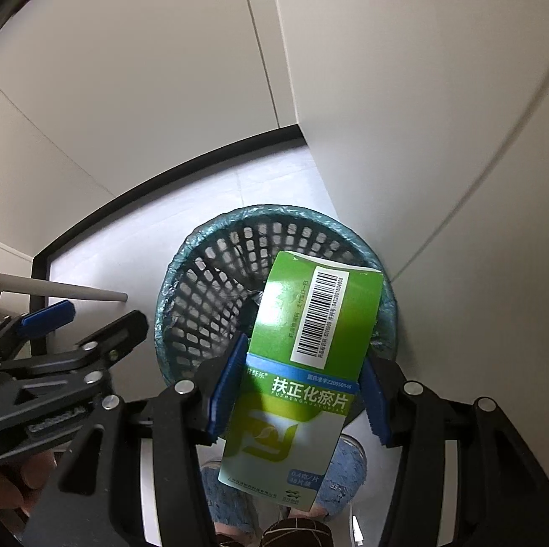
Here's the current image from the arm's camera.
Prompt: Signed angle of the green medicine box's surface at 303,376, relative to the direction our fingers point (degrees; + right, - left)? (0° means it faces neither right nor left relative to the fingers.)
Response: -5

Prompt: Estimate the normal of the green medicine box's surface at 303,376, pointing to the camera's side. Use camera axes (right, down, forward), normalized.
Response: (-0.17, -0.27, -0.95)

